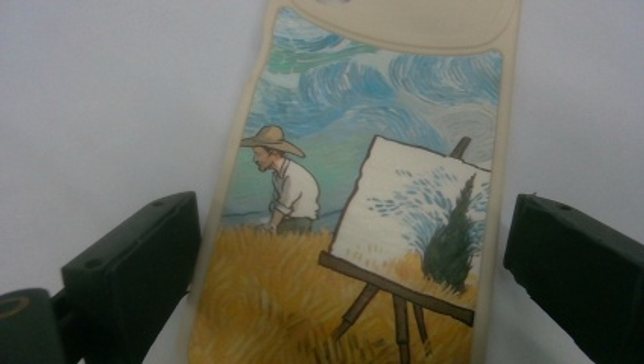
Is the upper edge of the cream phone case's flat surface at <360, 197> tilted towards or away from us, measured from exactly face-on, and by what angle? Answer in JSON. {"direction": "away", "degrees": 11}
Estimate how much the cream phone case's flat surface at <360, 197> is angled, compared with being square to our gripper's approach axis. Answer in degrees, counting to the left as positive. -2
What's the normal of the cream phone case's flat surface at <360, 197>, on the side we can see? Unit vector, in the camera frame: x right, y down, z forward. (0.05, -0.23, -0.97)
